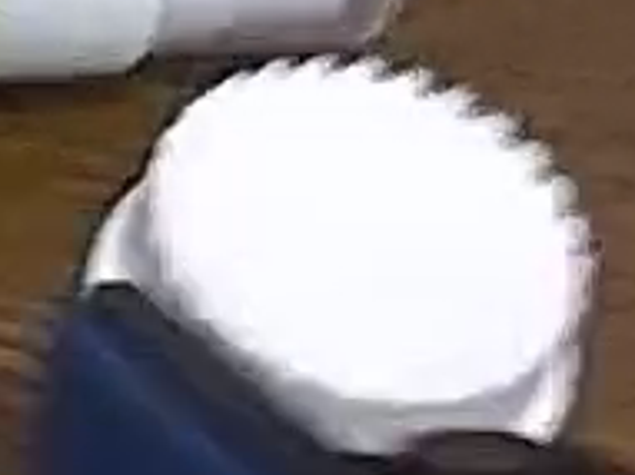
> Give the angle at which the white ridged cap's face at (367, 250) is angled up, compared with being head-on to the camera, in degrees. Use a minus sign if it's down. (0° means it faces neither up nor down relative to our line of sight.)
41
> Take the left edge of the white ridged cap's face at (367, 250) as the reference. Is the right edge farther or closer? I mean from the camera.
farther
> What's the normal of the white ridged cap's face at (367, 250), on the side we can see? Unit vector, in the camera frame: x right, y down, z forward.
(0.28, -0.64, -0.72)
